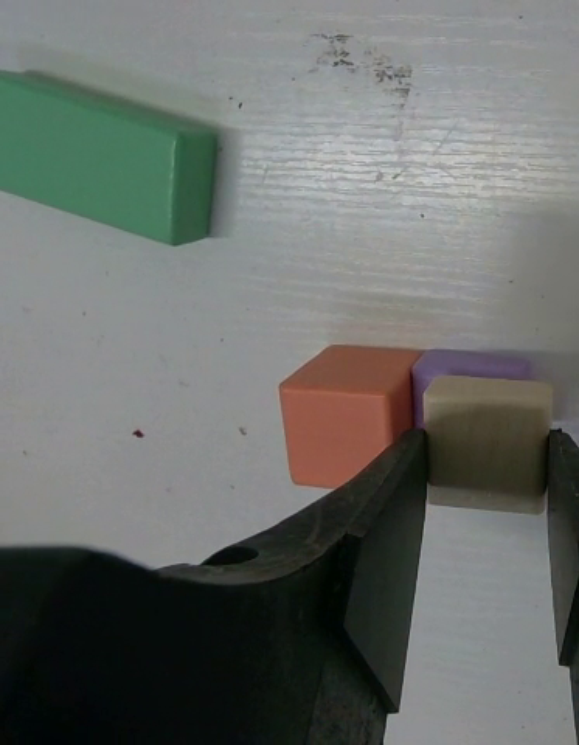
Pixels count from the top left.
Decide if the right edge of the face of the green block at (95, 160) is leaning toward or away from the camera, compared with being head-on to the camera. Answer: toward the camera
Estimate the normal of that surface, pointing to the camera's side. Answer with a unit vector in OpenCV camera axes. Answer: (-0.48, 0.34, -0.81)
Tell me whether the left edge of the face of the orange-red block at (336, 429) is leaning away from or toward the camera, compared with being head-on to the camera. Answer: away from the camera
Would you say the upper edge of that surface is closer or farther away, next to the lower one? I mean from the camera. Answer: closer
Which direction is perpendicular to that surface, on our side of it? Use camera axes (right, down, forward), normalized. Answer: (-0.45, 0.35, -0.82)
